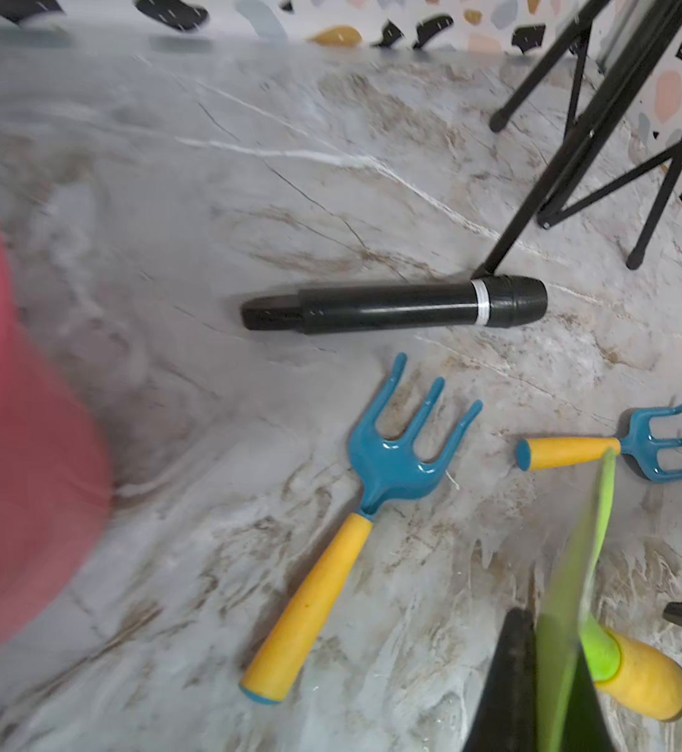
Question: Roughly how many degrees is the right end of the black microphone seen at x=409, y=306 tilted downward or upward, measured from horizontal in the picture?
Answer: Up by 3 deg.

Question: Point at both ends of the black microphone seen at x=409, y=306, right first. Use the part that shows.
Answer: x=547, y=299 and x=241, y=315

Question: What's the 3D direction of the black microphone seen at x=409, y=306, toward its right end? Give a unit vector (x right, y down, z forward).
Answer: (0.99, -0.12, 0.01)

